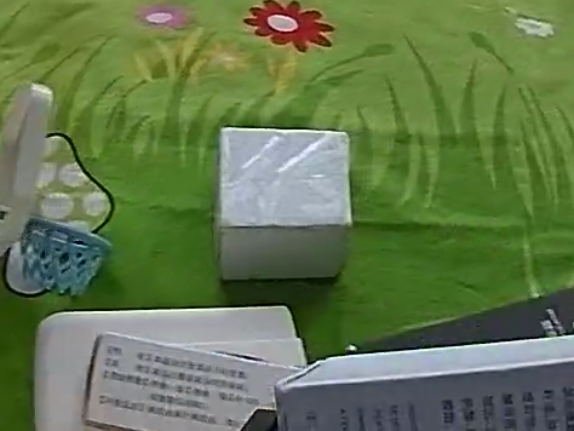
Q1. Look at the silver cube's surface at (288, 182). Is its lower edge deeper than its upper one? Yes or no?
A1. no

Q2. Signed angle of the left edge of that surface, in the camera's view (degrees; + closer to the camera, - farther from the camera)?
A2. 5

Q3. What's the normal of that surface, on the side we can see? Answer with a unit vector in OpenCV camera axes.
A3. x=0.07, y=-0.54, z=-0.84

